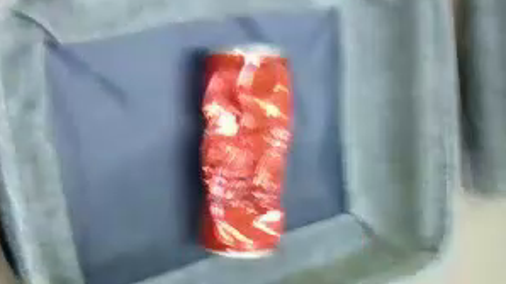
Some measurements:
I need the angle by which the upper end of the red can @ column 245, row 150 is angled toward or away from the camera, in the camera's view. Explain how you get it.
Ends: upper column 249, row 44; lower column 243, row 256
Axis, lower to upper (right, down, forward): [0.02, -1.00, -0.05]
Result: toward the camera by 4°

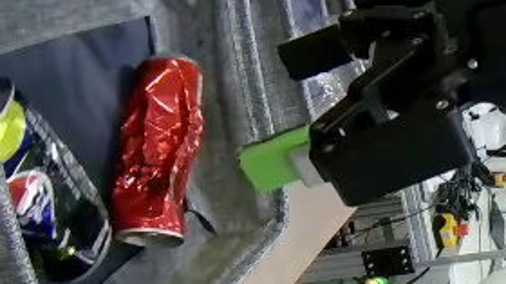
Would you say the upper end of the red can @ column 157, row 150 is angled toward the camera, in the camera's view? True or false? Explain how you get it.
Ends: upper column 179, row 57; lower column 141, row 245
Axis, lower to upper (right, down, forward): [0.13, -0.89, 0.44]
Result: false

